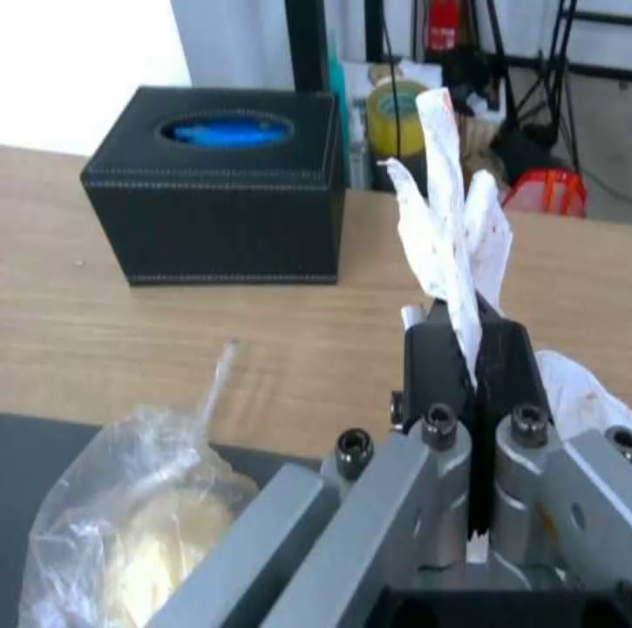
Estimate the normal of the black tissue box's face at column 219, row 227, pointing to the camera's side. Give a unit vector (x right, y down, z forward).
(-0.11, 0.74, -0.67)
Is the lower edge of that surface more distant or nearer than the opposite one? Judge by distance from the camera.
more distant
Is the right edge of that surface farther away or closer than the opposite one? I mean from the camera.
closer
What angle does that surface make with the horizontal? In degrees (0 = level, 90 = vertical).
89°
